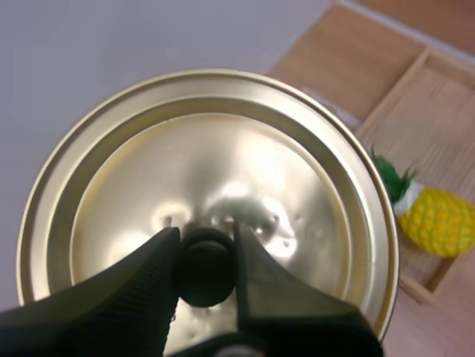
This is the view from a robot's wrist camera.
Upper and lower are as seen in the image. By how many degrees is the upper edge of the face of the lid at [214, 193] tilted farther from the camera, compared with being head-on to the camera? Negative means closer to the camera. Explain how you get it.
Normal (right, down, forward): [-0.02, -0.05, -1.00]
Result: 0

